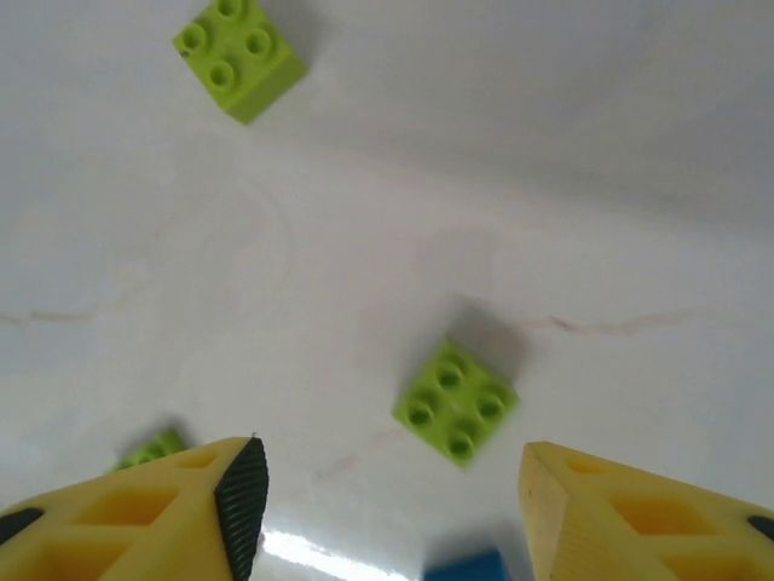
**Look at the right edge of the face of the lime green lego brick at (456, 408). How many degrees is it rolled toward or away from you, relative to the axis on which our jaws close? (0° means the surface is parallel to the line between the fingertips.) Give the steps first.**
Normal (right, down, forward): x=-0.11, y=0.05, z=-0.99
Line between the fingertips: x=1.00, y=0.01, z=0.00
Result: toward by 6°

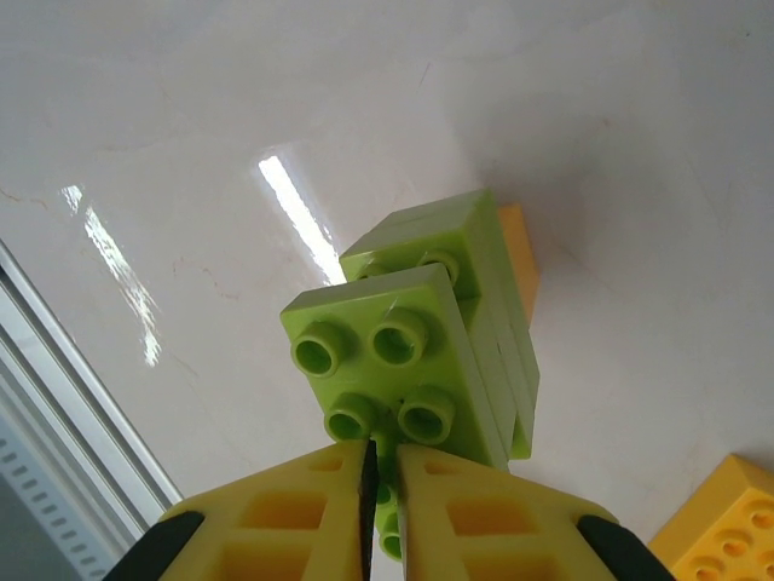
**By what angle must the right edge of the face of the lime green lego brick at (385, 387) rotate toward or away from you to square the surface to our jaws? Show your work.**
Normal (right, down, forward): x=-0.24, y=0.37, z=-0.90
Line between the fingertips: x=1.00, y=0.01, z=0.00
Result: turn it away from me by 13°

